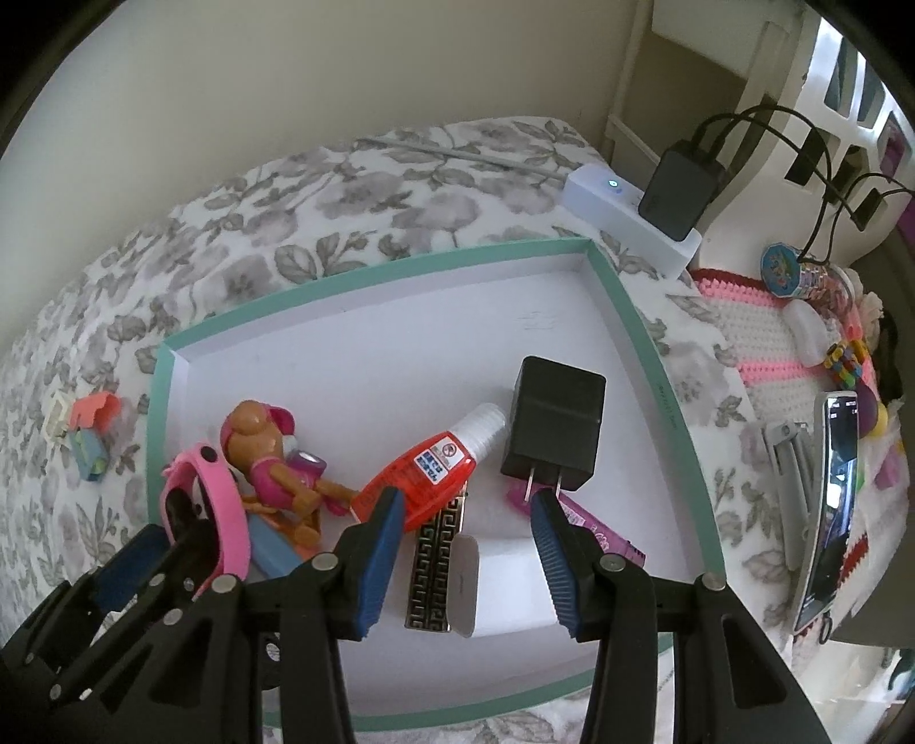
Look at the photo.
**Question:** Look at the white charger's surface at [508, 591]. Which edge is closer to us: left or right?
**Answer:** left

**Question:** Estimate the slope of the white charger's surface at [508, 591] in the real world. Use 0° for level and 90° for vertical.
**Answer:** 25°

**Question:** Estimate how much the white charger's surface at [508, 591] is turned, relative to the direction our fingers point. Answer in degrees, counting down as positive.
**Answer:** -29

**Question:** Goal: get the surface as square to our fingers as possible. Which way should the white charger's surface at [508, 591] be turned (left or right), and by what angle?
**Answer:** turn it left by 28°

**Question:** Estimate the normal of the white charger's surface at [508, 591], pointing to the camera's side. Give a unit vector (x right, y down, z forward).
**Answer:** (0.41, -0.30, -0.86)

